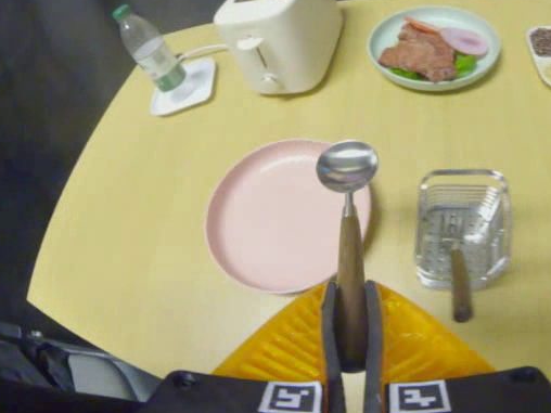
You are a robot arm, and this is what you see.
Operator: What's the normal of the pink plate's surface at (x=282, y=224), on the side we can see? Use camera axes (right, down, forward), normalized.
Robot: (-0.36, -0.37, -0.86)
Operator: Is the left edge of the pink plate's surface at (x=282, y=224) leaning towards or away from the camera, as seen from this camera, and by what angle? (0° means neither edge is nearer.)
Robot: away from the camera by 21°
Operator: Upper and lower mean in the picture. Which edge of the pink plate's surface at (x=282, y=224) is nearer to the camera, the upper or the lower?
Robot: the lower edge
